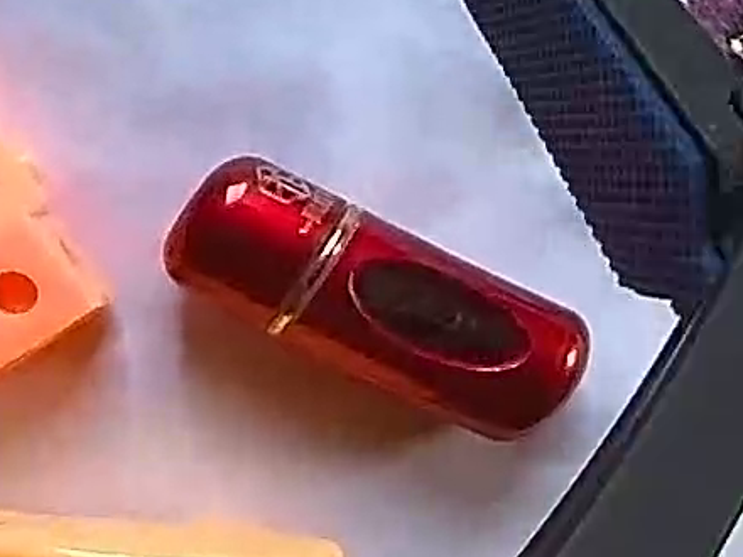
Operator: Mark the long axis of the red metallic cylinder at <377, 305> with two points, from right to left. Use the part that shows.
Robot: <571, 393> and <188, 202>
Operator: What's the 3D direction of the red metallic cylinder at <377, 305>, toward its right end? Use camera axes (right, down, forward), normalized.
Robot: x=0.86, y=0.50, z=0.10
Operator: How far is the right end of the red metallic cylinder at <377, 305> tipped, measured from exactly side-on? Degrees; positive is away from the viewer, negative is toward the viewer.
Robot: 7
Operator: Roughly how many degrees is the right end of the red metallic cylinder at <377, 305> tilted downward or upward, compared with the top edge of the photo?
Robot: Downward by 27 deg
